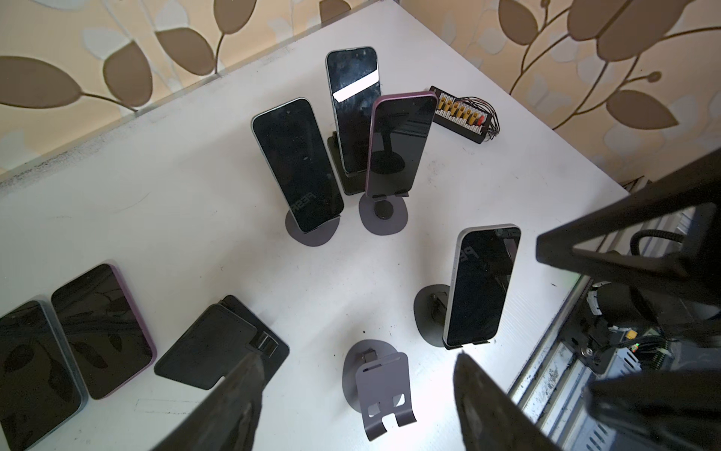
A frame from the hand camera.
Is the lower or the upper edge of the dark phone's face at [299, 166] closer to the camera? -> The upper edge.
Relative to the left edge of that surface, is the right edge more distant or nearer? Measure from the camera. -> More distant.
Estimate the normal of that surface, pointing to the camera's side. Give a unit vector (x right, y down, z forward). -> (0.52, 0.39, -0.76)
